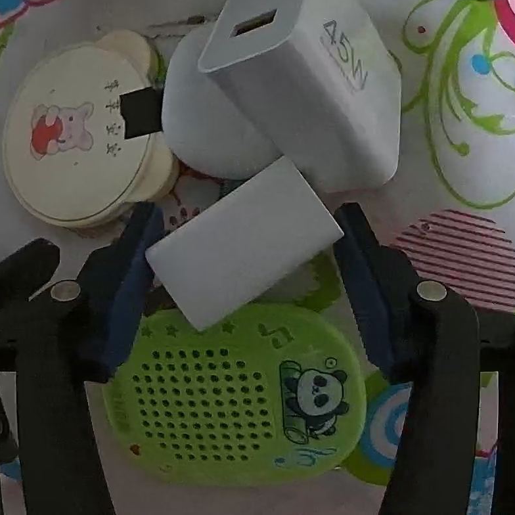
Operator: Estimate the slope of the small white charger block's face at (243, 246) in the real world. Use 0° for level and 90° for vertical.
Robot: 7°
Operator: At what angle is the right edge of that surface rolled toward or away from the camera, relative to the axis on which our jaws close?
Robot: 3° toward
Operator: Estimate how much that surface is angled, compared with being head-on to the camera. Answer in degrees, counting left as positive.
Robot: 3
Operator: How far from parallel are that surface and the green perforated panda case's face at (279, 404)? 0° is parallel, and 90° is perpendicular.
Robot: 7°
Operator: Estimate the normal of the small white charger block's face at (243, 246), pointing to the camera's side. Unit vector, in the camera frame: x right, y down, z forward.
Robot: x=-0.02, y=0.11, z=-0.99
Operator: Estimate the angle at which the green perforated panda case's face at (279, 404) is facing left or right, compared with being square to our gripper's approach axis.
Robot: 11° left
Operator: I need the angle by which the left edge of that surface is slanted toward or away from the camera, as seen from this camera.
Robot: 5° away
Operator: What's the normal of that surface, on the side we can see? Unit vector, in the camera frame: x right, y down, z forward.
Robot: x=-0.13, y=0.07, z=-0.99
